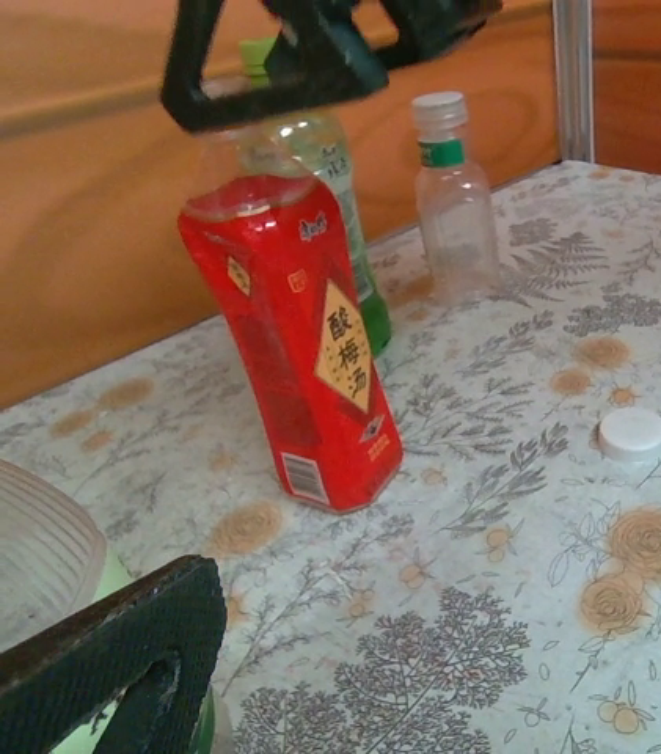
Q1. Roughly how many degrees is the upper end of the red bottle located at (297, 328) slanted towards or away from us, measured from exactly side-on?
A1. 27 degrees towards

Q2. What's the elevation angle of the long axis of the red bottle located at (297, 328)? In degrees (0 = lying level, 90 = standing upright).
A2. 88 degrees

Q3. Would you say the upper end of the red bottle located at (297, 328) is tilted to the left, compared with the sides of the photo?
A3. yes

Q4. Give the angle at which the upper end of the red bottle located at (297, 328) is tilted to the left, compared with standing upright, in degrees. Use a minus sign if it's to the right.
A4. -1

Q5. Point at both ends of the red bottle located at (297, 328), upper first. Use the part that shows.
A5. (234, 130) and (355, 508)

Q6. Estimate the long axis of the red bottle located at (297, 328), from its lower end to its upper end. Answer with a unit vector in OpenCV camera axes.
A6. x=-0.24, y=-0.83, z=-0.50

